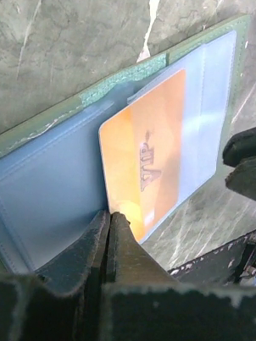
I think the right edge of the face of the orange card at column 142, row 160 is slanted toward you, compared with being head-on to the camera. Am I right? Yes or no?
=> No
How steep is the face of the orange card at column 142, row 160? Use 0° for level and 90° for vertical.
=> 6 degrees
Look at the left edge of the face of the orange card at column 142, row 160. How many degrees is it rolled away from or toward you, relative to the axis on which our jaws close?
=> 51 degrees toward me
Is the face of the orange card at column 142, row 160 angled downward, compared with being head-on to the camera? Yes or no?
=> Yes
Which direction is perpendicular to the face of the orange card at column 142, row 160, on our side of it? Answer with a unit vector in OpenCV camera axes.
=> (0.77, 0.35, -0.54)
